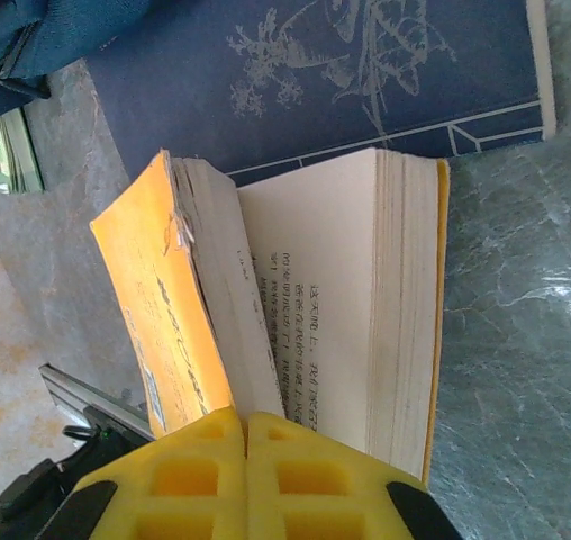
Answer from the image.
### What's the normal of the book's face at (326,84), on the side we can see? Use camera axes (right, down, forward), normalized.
(-0.65, 0.39, -0.65)

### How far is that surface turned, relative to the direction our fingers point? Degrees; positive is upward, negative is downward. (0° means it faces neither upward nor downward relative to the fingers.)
-6

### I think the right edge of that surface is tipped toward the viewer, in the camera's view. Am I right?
Yep.

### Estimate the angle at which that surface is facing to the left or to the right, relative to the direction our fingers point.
44° left.

